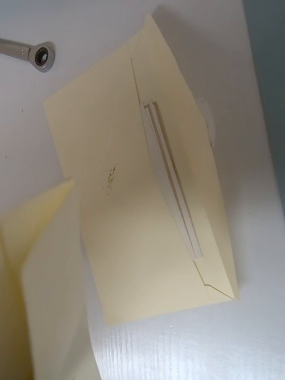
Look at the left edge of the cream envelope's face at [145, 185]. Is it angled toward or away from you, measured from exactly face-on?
Away from me

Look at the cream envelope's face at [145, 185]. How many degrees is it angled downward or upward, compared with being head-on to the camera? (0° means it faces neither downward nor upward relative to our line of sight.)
Upward by 8°

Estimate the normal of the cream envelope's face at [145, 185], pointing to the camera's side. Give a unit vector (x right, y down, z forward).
(-0.25, -0.12, -0.96)

